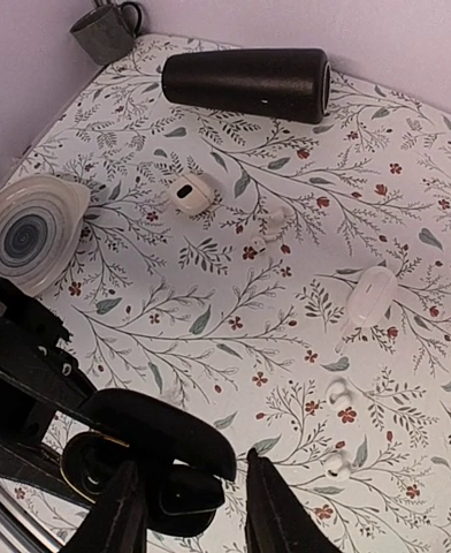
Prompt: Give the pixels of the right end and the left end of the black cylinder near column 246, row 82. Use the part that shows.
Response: column 329, row 90 and column 162, row 78

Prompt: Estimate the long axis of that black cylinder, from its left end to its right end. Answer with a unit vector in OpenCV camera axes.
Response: [0.90, 0.26, -0.35]

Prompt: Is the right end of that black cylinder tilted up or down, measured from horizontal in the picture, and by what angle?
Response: 4 degrees down

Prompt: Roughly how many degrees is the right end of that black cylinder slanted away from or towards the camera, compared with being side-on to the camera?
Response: 23 degrees towards

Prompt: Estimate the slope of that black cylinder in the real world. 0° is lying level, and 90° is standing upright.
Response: 6 degrees

